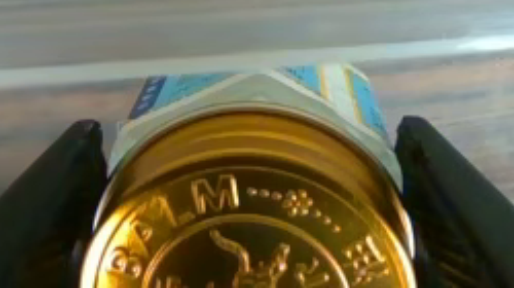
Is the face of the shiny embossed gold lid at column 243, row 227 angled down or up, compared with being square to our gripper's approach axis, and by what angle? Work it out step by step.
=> Normal (right, down, forward): x=0.00, y=0.34, z=-0.94
Fingers: x=0.00, y=-0.70, z=0.71
Result: Up by 25°.
